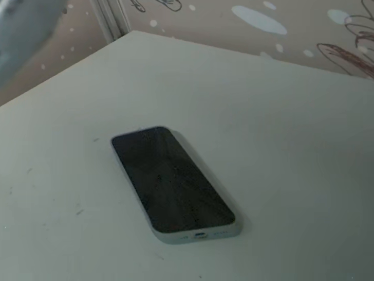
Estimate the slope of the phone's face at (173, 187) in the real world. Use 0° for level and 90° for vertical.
1°
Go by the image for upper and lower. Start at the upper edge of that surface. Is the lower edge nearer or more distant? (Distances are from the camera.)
nearer
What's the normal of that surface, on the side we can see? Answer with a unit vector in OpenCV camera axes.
[-0.19, -0.77, -0.60]
